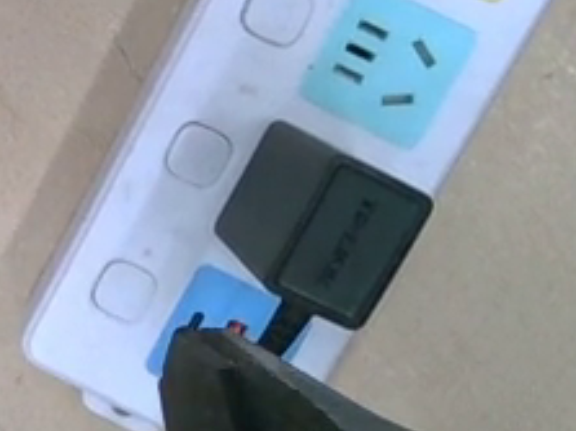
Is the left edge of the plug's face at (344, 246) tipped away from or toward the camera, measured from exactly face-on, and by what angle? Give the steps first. Normal (right, down, forward): [0.25, 0.18, -0.95]
Result: Toward by 17 degrees.
